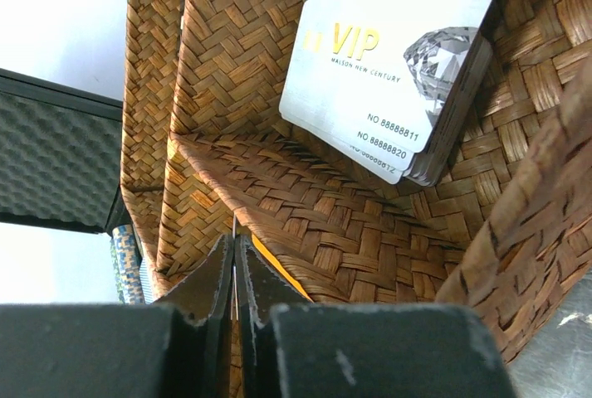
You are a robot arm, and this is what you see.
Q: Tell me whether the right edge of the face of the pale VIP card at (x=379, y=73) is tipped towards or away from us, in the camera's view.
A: towards us
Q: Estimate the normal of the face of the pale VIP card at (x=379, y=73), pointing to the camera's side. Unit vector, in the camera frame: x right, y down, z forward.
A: [-0.77, 0.06, -0.64]
